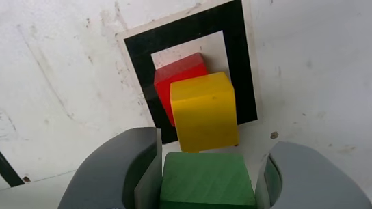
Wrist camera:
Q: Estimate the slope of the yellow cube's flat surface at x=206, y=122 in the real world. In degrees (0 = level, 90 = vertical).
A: 1°
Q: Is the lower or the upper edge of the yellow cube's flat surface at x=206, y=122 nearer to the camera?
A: Upper
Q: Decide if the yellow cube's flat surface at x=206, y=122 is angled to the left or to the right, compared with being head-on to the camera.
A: Right
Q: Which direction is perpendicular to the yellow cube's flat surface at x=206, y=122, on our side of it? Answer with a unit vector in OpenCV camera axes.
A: (0.07, 0.39, -0.92)
